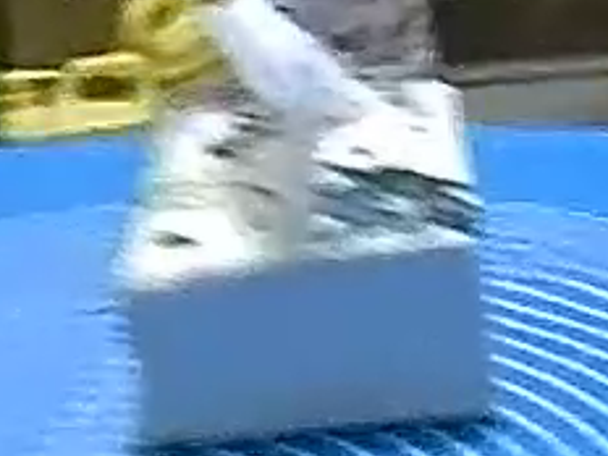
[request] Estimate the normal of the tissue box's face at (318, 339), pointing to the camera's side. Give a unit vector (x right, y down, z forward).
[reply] x=-0.02, y=0.30, z=-0.95
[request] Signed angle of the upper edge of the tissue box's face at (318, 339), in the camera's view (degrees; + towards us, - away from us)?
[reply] 21
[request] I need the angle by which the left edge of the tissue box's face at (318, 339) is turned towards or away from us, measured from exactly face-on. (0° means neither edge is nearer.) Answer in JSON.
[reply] {"direction": "away", "degrees": 1}
